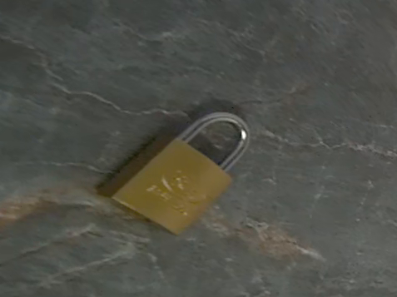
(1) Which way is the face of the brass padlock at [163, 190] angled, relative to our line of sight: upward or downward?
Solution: Down.
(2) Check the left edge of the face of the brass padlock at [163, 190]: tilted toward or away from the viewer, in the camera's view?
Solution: Toward.
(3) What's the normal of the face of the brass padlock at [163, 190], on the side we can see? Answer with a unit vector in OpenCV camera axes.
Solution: [0.47, 0.16, -0.87]
